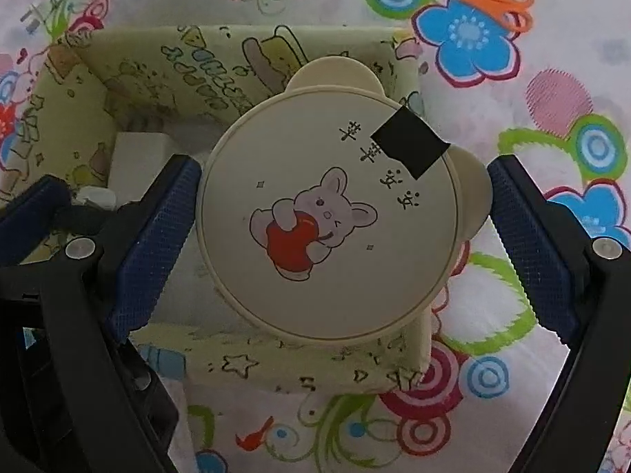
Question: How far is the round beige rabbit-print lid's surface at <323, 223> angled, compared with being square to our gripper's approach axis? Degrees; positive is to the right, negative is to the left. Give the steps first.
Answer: Normal (right, down, forward): x=-0.12, y=0.06, z=-0.99
Fingers: x=0.06, y=-0.64, z=0.76
Result: -4

